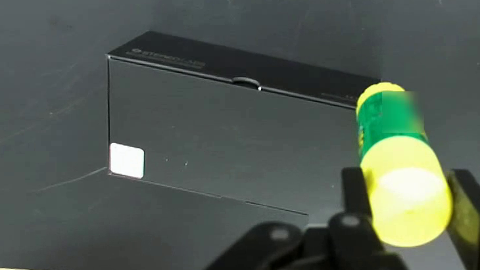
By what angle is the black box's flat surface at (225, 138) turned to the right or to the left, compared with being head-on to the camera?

17° to the left

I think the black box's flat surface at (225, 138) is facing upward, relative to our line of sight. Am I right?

Nope

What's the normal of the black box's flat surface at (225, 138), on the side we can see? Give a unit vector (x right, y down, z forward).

(-0.24, 0.42, -0.87)

